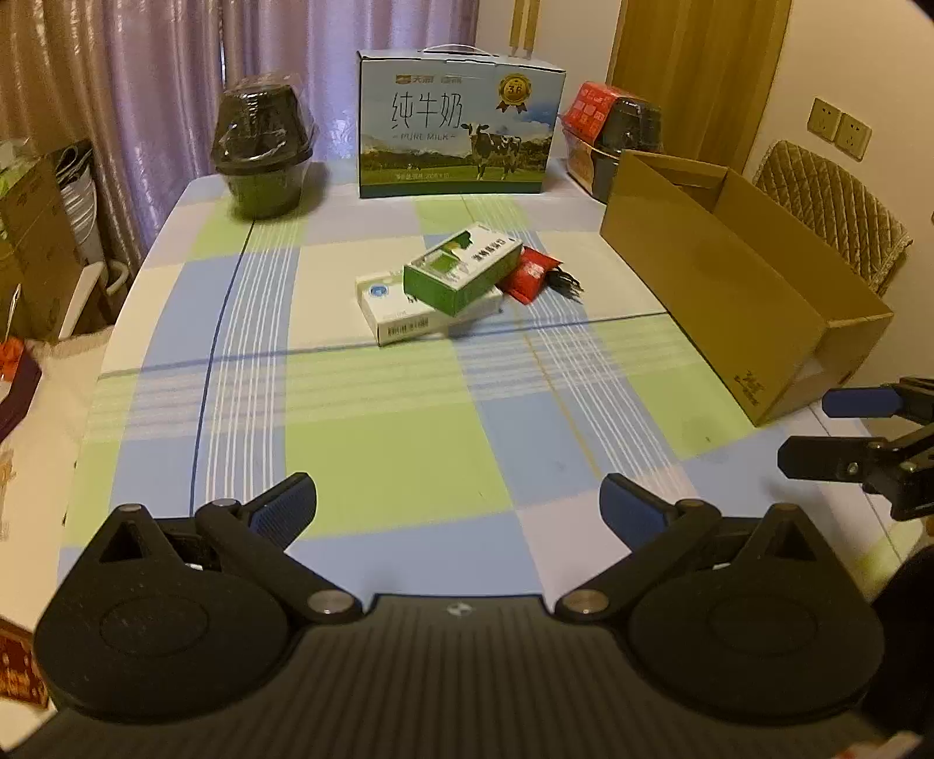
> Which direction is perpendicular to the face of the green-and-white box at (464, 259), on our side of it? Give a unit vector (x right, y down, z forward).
(0.13, -0.65, -0.75)
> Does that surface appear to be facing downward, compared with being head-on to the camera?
No
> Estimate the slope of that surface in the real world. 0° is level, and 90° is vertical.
1°
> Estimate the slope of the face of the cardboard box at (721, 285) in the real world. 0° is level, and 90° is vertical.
88°
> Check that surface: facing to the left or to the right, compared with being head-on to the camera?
To the left
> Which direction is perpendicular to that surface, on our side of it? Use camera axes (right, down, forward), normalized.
(-0.96, 0.17, -0.24)
